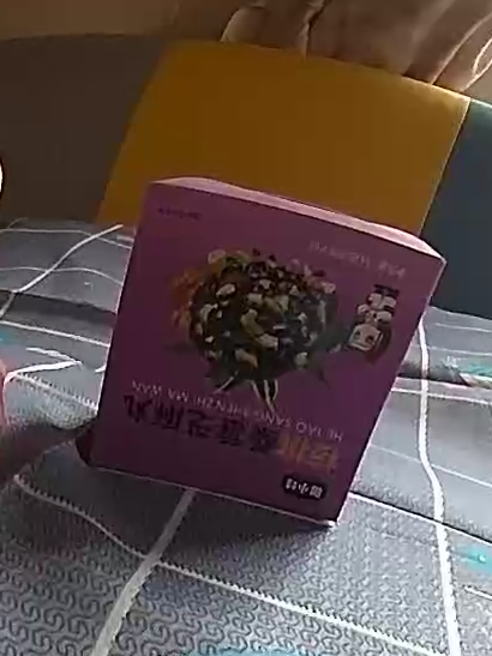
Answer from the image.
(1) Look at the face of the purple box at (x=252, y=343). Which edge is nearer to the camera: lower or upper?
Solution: the upper edge
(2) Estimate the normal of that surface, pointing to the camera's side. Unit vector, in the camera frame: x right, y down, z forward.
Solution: [-0.09, 0.21, -0.97]
